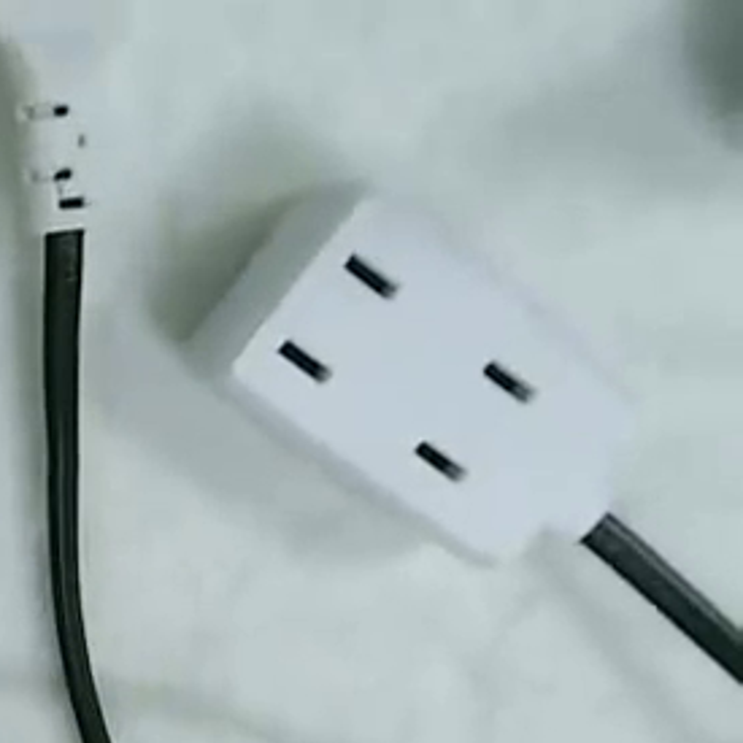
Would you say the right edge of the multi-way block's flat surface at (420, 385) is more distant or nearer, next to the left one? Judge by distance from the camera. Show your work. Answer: Normal (right, down, forward): [0.34, 0.11, -0.93]
Result: more distant
